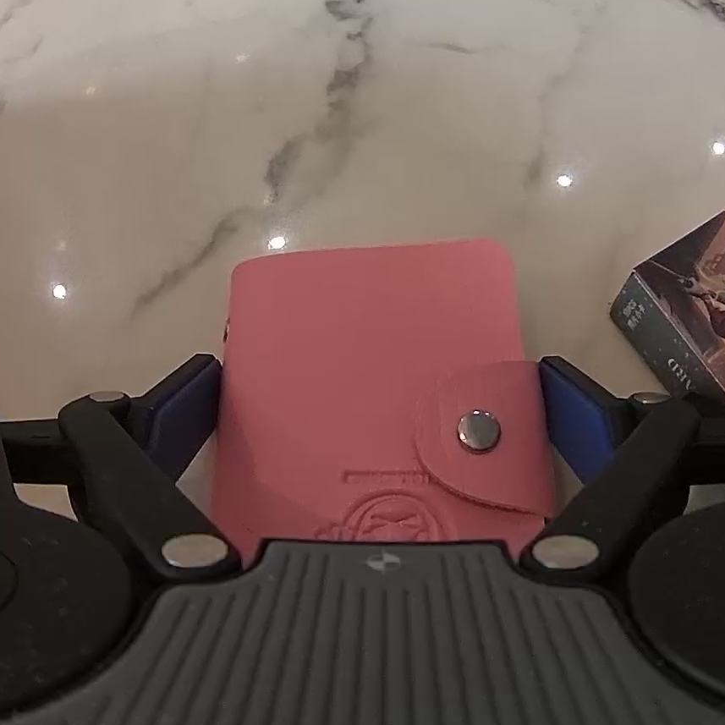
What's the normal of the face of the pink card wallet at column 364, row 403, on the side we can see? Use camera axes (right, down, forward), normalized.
[-0.11, -0.32, -0.94]
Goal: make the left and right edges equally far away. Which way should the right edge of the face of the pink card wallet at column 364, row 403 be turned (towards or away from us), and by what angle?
turn it 6° away from us
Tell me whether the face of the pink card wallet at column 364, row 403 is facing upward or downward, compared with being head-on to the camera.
up
